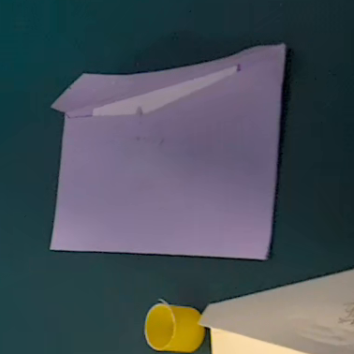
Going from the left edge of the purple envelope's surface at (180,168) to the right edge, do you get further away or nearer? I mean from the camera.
nearer
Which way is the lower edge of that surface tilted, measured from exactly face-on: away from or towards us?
towards
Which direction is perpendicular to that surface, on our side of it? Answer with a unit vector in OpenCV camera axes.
[-0.73, -0.18, -0.66]
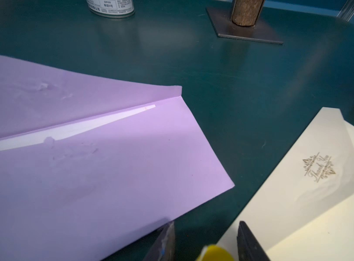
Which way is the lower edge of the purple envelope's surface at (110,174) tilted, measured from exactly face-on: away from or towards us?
towards
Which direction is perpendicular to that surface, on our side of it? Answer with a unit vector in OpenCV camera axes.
[0.00, -0.59, -0.81]
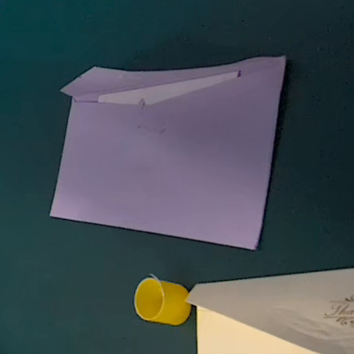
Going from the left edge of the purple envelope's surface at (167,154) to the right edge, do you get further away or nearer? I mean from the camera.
nearer
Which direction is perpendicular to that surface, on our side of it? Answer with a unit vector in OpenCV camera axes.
[-0.70, -0.21, -0.69]
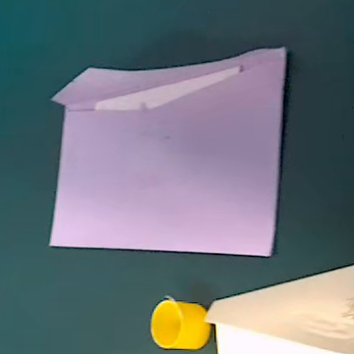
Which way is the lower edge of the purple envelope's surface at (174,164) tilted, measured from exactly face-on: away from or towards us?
towards
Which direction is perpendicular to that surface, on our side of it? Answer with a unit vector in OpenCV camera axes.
[-0.71, -0.18, -0.68]
